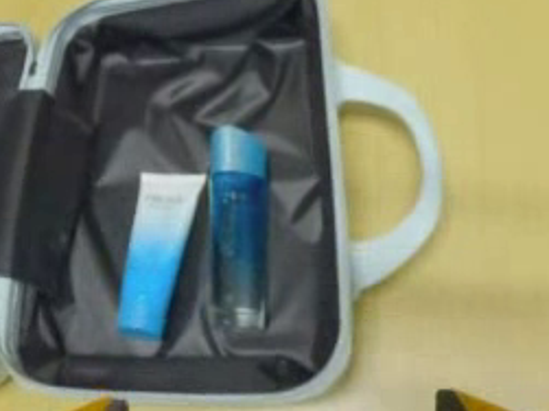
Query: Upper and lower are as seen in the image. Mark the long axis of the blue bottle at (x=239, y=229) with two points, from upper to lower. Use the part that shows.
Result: (x=240, y=127) and (x=239, y=331)
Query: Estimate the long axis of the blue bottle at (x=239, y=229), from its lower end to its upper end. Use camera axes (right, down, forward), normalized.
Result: (-0.01, -0.97, 0.23)
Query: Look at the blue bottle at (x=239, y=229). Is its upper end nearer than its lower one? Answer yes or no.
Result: no
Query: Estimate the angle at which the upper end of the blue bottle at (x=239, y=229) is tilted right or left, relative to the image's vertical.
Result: 0°
